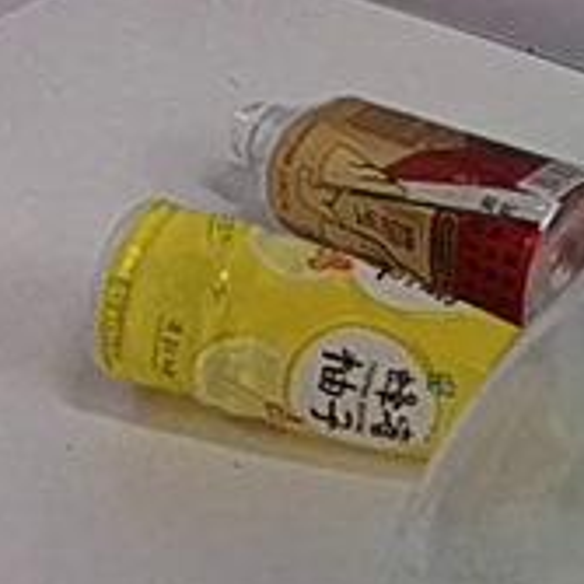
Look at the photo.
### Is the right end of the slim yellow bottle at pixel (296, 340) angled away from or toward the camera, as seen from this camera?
toward

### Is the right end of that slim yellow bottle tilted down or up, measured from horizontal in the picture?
down

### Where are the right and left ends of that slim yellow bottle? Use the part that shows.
(496, 399) and (96, 281)

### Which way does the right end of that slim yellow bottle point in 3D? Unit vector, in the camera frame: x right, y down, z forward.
x=0.93, y=0.28, z=-0.25

